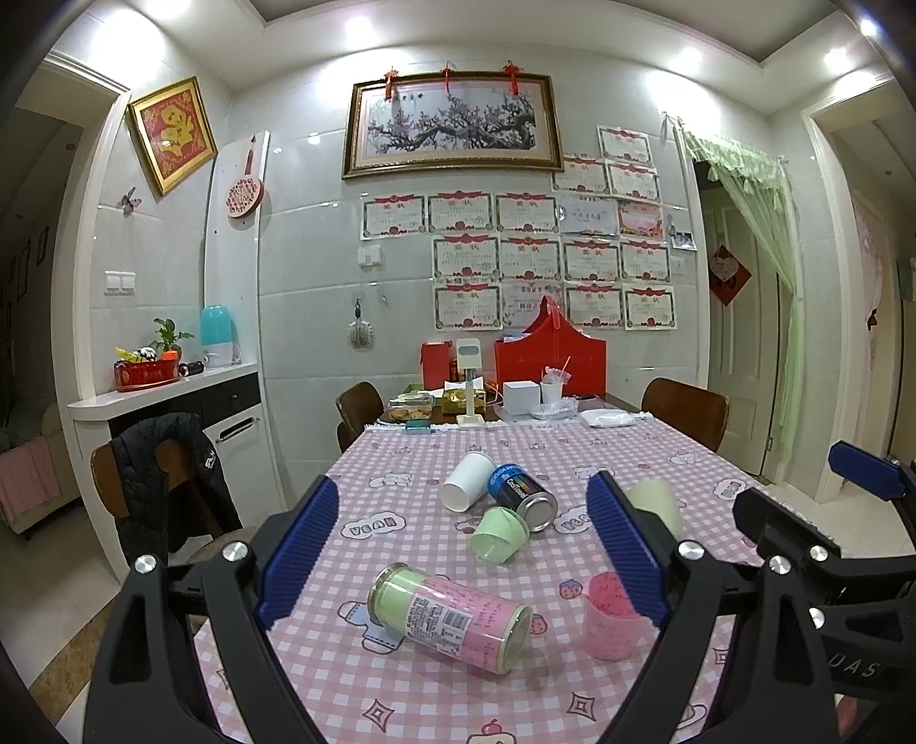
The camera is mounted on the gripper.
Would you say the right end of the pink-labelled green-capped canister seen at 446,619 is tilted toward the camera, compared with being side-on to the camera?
Yes
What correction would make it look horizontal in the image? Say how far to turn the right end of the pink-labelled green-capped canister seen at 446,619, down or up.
Turn it up by 23°
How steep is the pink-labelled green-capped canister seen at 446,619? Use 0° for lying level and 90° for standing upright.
0°
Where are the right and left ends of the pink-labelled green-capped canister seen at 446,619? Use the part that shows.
523,647 and 372,584
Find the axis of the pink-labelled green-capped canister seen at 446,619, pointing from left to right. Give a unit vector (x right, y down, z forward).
x=0.85, y=0.05, z=-0.52
